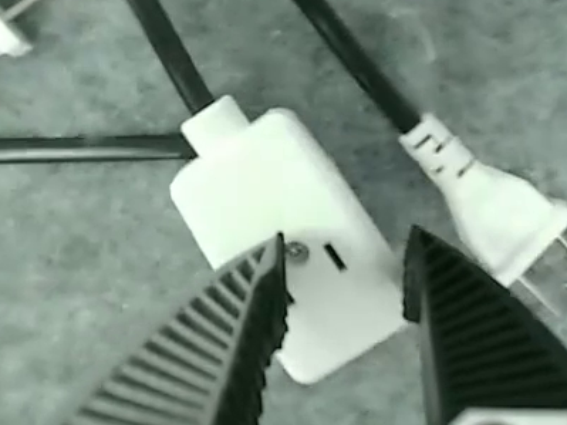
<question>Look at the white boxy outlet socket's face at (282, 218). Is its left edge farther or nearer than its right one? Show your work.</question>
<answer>Normal (right, down, forward): x=-0.15, y=0.21, z=-0.97
Result: farther</answer>
